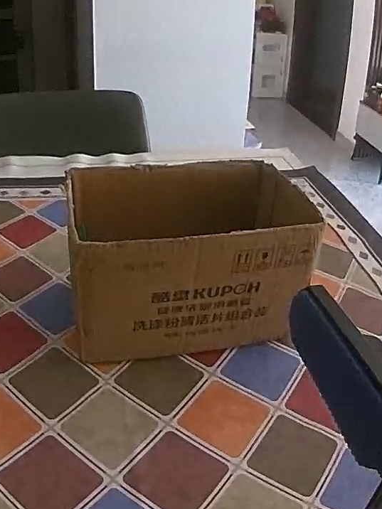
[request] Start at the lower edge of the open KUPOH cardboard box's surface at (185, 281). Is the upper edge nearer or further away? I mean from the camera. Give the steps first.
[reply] Normal (right, down, forward): (0.25, 0.59, -0.77)
Result: nearer
